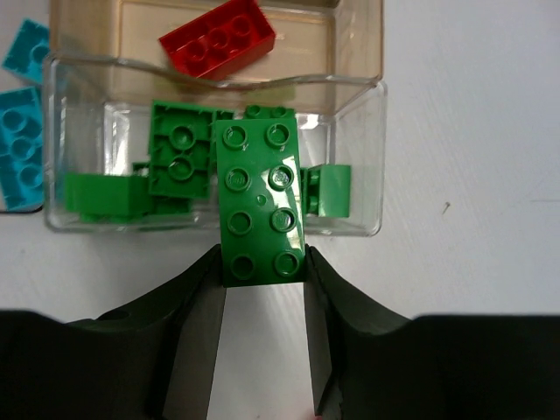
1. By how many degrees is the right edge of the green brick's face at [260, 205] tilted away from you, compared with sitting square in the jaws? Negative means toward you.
5
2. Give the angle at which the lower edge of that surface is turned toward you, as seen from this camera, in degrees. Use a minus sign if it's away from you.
5
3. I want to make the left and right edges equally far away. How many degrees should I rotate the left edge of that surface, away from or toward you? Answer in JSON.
{"turn": "away", "degrees": 2}
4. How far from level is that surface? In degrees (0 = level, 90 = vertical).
5°
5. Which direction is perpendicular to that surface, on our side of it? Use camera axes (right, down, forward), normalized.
[0.09, -0.08, -0.99]
